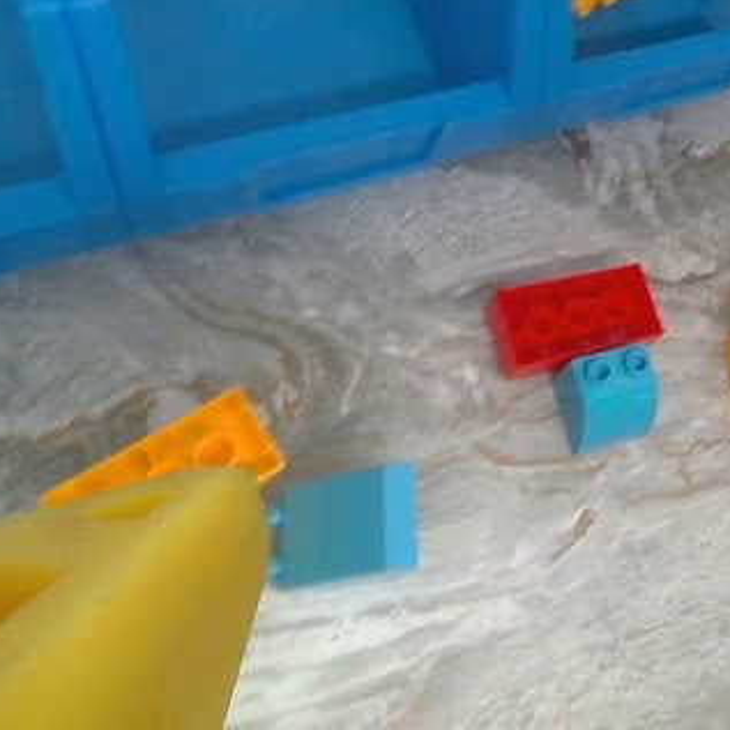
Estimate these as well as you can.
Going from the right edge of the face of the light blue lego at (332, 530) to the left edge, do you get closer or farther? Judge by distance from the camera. farther
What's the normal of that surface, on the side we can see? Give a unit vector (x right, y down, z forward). [-0.69, -0.14, -0.71]
